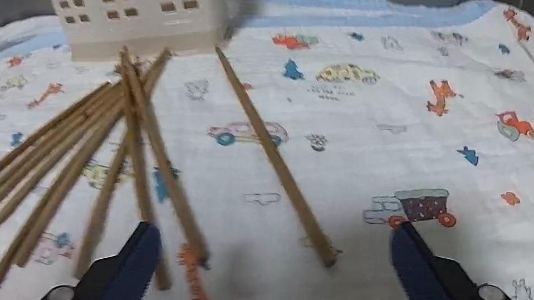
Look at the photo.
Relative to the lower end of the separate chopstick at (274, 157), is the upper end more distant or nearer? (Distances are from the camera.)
more distant
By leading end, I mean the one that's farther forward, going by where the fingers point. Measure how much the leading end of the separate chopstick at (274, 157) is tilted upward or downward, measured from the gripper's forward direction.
29 degrees up
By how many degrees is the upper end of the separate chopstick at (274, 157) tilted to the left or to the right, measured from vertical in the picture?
28 degrees left
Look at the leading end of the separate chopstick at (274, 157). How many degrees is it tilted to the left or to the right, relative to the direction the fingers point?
24 degrees left
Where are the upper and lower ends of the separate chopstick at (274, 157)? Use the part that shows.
(217, 48) and (332, 265)
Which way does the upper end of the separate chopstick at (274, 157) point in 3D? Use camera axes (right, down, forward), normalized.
x=-0.35, y=-0.68, z=0.65
